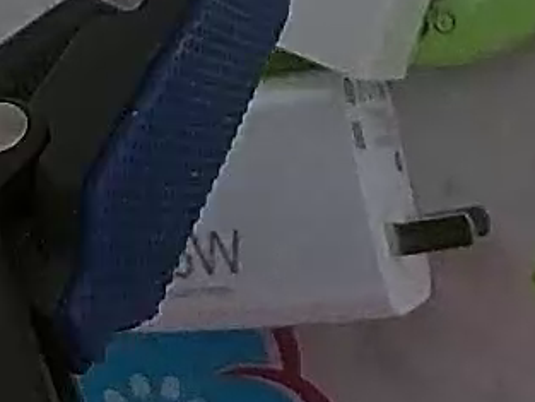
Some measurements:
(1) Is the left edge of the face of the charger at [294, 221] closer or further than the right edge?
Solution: Further
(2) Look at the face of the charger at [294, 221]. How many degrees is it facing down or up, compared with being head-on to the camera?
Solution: 9 deg down
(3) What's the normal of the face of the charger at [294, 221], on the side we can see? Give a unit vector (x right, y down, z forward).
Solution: [-0.39, 0.12, -0.91]
